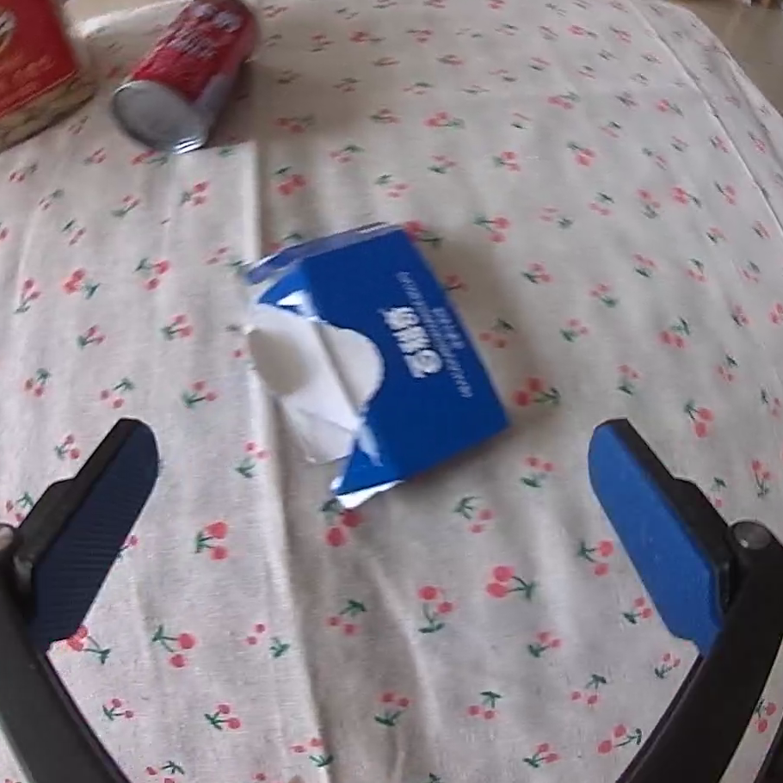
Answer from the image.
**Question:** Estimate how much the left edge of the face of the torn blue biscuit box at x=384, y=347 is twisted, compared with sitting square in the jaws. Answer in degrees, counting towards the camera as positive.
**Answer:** 6

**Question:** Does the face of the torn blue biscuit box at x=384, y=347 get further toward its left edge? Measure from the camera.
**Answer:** no

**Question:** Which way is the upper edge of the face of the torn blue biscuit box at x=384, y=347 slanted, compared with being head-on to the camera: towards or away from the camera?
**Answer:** away from the camera

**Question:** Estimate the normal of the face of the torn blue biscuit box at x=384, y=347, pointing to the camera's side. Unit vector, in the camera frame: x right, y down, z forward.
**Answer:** (0.16, -0.30, -0.94)

